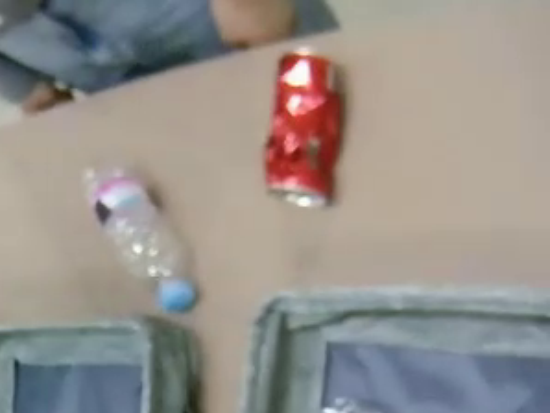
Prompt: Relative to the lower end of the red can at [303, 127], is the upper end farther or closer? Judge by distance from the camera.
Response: Farther

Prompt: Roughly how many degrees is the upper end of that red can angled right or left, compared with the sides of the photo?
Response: Right by 7°

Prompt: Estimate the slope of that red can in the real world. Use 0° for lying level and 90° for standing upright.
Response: 4°

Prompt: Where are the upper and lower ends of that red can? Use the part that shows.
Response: [311, 51] and [292, 204]

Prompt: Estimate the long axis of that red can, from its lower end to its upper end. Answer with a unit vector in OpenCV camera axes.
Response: x=0.19, y=-0.97, z=0.14

